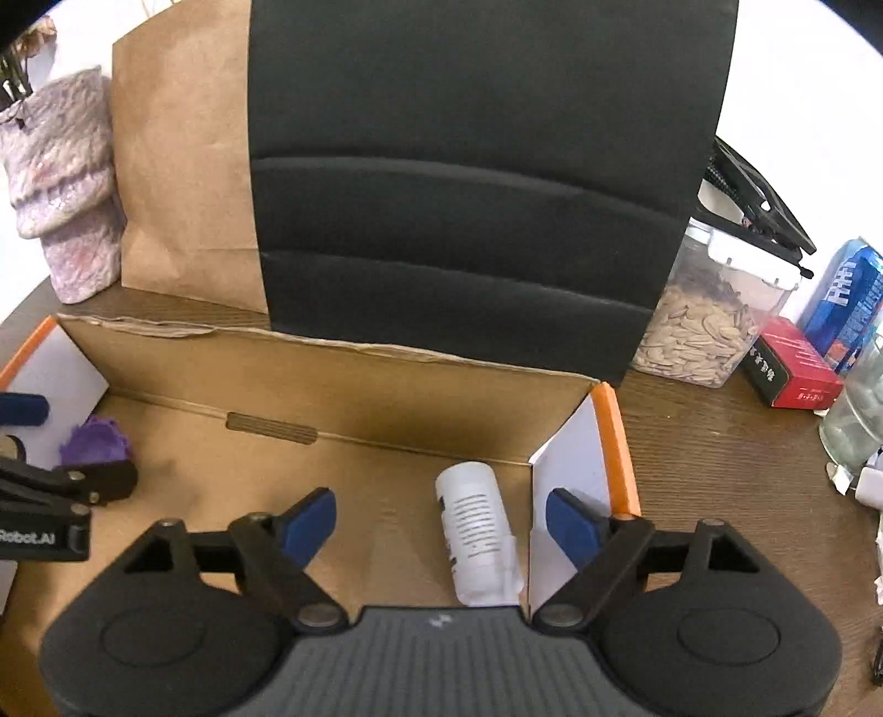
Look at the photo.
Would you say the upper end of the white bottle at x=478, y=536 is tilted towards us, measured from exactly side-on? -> No
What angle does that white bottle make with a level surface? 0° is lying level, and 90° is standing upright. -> 2 degrees
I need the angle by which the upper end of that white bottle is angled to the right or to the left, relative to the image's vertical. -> 12 degrees to the left
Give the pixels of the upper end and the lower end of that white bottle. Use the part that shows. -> x=462, y=463 and x=494, y=609
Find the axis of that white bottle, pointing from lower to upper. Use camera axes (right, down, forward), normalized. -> (-0.16, -0.70, 0.70)
